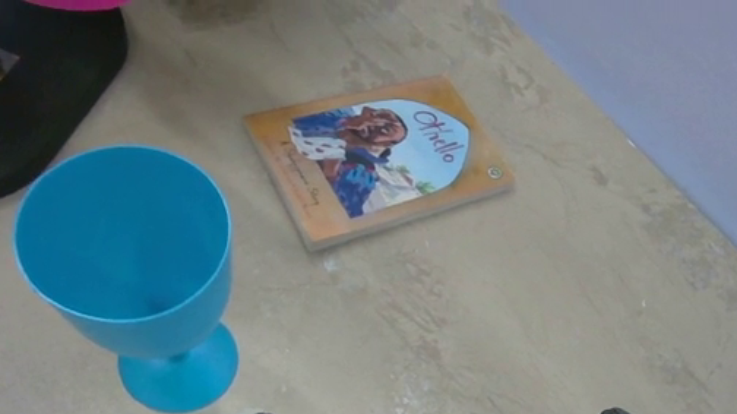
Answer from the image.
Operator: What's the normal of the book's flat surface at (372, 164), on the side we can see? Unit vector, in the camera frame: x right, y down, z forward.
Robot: x=0.18, y=-0.60, z=-0.78
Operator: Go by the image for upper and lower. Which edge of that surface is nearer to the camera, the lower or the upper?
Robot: lower
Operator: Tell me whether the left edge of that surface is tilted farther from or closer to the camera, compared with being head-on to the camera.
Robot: closer
